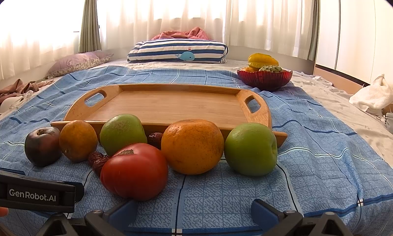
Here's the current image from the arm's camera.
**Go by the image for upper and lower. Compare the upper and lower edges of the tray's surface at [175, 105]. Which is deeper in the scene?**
upper

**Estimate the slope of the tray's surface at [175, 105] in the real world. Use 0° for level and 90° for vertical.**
1 degree

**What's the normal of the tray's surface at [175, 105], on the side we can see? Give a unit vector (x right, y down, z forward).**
x=0.05, y=-0.91, z=-0.40

